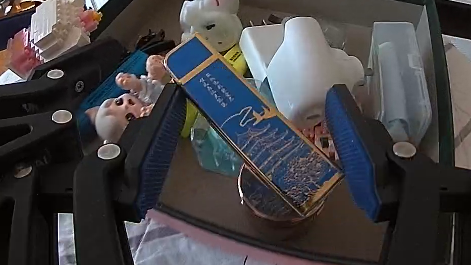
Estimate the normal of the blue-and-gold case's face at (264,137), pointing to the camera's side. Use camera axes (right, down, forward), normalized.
(-0.06, -0.29, -0.96)
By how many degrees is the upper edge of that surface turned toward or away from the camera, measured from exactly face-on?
Away from the camera by 16°
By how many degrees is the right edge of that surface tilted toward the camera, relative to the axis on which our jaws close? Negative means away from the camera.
1
